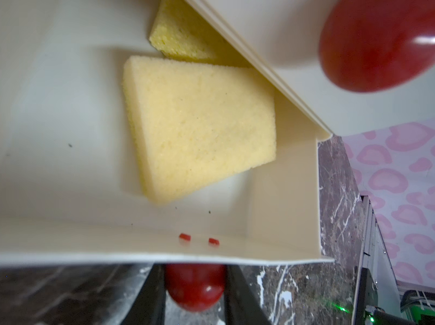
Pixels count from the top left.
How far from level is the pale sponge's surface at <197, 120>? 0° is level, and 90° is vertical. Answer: 9°
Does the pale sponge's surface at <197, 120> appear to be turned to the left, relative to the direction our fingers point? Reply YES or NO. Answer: NO
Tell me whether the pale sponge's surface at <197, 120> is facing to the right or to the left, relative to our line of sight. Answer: to the right
